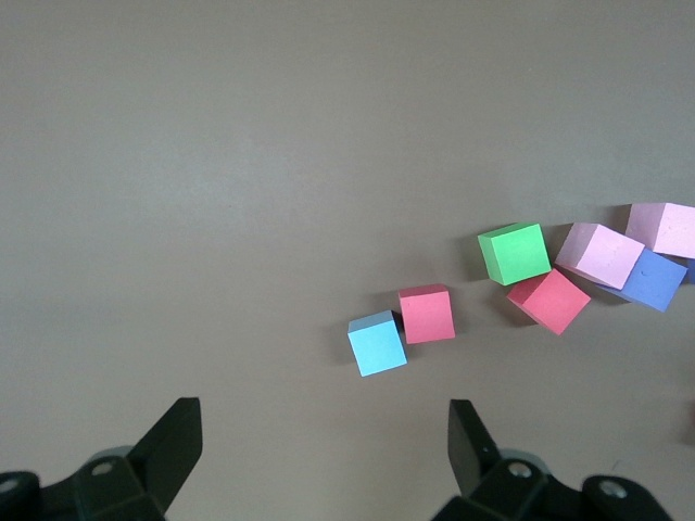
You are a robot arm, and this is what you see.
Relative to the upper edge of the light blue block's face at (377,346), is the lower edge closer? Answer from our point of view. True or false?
false
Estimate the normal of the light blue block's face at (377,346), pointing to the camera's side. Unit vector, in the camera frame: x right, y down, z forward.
x=-0.01, y=0.11, z=-0.99
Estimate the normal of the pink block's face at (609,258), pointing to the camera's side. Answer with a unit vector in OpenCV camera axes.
x=-0.04, y=0.09, z=-1.00
